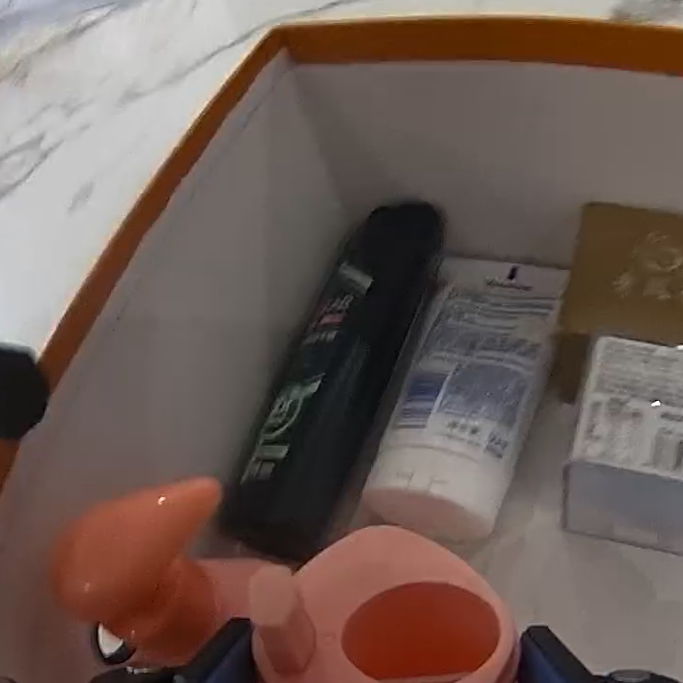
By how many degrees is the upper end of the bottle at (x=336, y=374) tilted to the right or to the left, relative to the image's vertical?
24 degrees right.
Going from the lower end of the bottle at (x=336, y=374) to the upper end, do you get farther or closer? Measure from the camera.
Farther.
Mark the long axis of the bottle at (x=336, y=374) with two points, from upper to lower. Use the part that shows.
(x=417, y=199) and (x=259, y=552)
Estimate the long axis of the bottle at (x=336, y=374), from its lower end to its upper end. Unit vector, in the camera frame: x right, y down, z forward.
[0.36, -0.80, 0.48]
